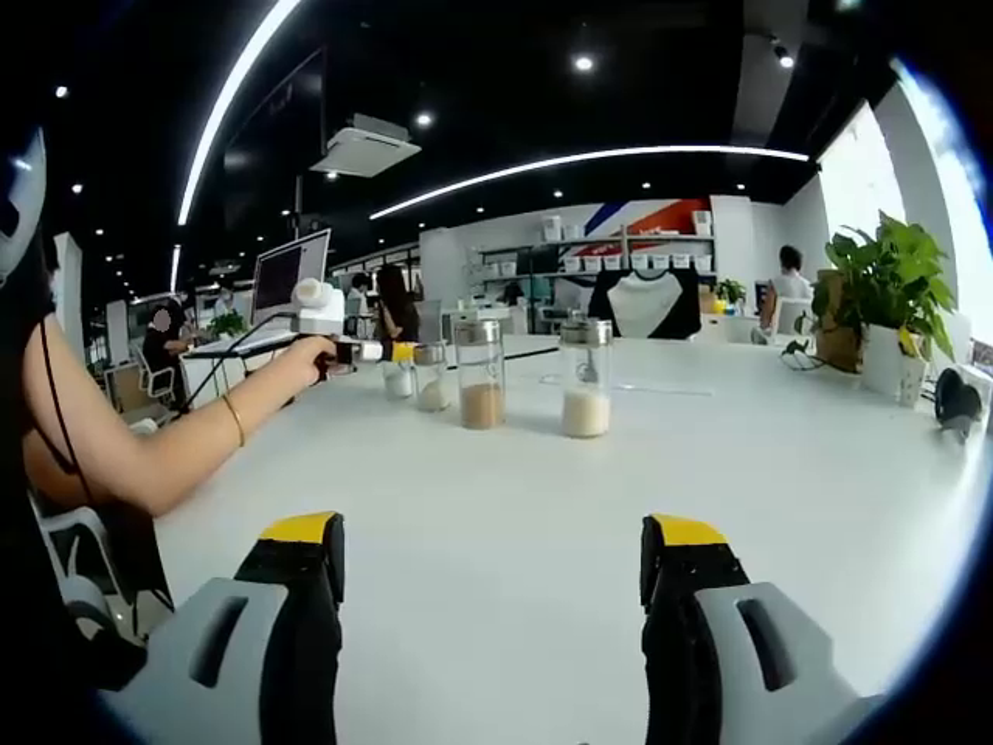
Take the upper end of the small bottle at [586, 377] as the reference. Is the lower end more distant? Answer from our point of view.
Yes
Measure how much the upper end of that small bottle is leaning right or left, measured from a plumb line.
0°
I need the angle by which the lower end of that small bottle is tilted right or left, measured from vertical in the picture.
1° left
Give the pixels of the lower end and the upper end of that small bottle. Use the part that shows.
[584, 437] and [586, 318]
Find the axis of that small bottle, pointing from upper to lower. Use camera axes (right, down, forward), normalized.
(0.05, 0.98, 0.22)
